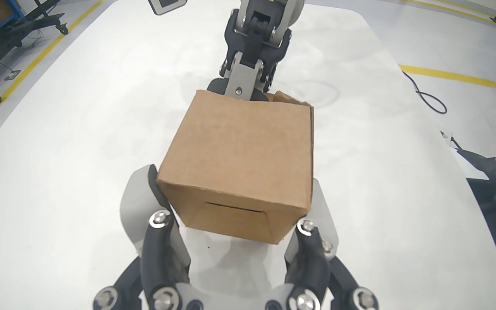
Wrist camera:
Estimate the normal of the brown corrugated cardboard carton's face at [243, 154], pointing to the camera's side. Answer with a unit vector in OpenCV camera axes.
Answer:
x=0.09, y=-0.62, z=-0.78
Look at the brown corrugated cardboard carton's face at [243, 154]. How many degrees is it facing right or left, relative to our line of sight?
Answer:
5 degrees right.
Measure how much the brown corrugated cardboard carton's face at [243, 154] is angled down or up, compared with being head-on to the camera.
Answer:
38 degrees up.
